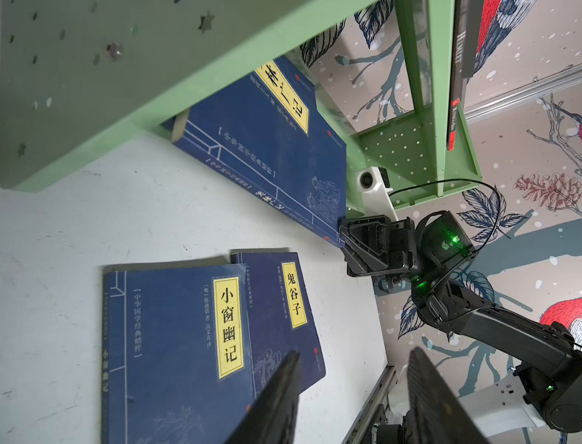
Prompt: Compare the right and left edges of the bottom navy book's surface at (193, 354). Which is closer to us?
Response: the left edge

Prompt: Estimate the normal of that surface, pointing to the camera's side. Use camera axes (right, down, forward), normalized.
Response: (0.81, -0.26, -0.53)

